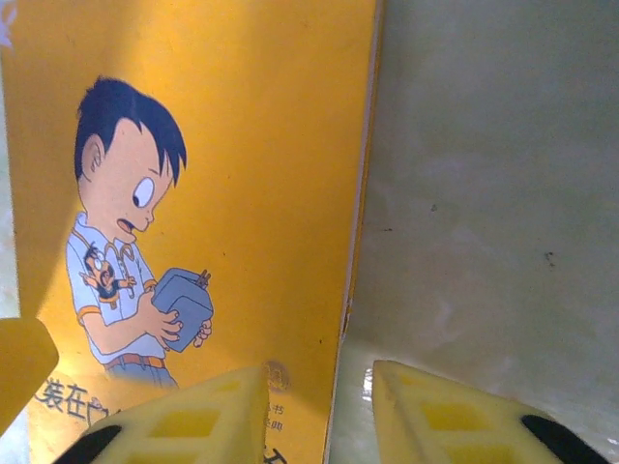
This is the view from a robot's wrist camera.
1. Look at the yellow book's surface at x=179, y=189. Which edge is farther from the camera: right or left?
left
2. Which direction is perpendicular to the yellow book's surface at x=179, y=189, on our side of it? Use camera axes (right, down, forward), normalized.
[-0.39, 0.14, -0.91]
